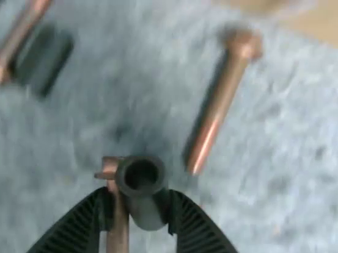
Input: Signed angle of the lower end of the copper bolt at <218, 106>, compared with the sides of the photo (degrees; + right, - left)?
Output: -23
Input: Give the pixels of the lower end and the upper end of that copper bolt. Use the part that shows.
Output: <190, 173> and <251, 30>
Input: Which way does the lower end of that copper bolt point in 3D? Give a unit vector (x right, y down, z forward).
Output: x=-0.38, y=0.92, z=-0.06
